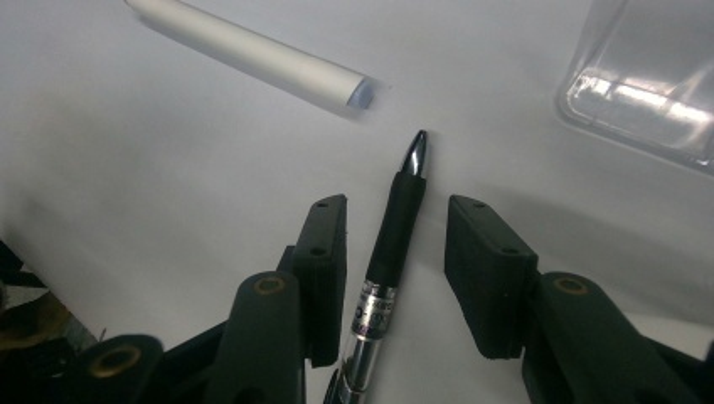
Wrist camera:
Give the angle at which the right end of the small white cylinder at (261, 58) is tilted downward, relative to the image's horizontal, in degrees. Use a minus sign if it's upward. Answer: 22
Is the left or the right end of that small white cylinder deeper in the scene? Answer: left
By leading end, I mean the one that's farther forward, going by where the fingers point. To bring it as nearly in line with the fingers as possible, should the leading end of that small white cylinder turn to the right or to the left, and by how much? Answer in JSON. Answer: {"turn": "right", "degrees": 57}
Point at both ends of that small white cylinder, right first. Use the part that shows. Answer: (370, 100) and (126, 4)
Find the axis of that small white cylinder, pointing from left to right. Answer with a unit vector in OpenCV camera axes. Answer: x=0.80, y=0.44, z=-0.41
